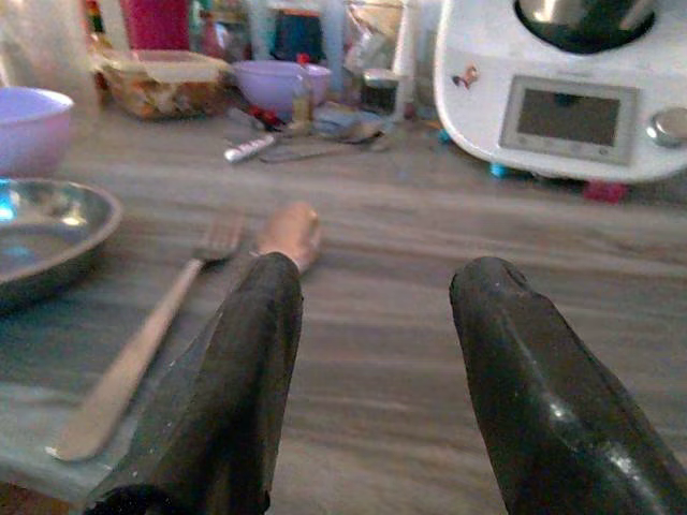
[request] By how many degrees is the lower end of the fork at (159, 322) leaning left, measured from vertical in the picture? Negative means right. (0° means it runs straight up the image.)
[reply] 35
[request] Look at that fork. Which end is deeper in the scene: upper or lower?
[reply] Upper.
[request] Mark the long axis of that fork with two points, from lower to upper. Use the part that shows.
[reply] (62, 460) and (238, 210)
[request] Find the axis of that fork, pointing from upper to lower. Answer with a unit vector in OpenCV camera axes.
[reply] [-0.08, 0.51, -0.86]
